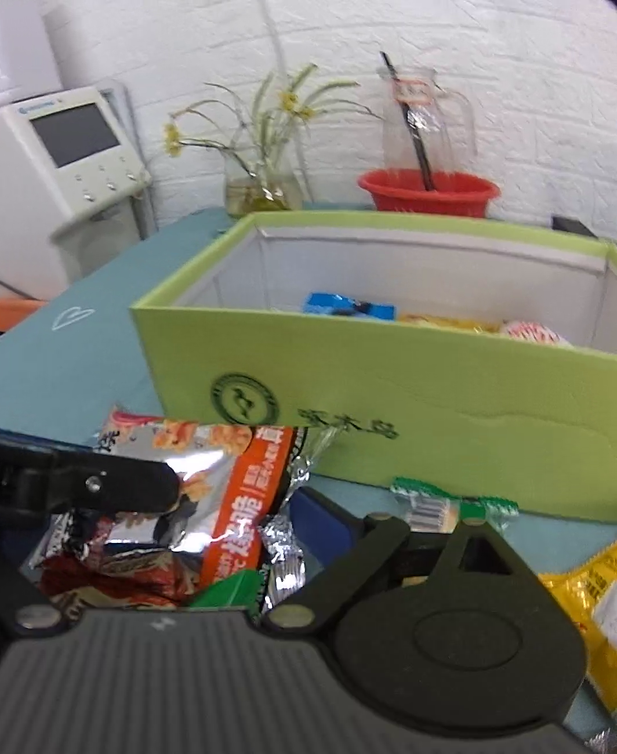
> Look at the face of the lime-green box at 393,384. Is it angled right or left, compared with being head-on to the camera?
left
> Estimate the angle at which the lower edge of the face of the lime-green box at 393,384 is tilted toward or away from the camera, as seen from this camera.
away from the camera by 36°
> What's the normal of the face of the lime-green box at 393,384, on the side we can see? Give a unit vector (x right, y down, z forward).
[-0.28, 0.57, -0.77]
